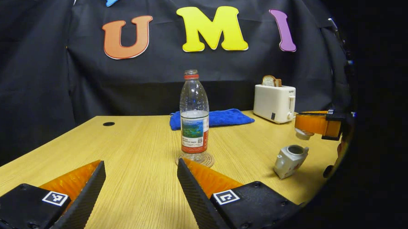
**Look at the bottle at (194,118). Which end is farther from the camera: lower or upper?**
lower

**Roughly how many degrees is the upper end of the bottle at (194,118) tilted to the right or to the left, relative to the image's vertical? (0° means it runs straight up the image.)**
1 degree left

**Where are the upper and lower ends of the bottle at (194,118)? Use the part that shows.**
(191,69) and (192,167)

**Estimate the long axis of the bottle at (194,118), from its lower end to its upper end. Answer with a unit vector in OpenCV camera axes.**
x=-0.02, y=-0.98, z=-0.20

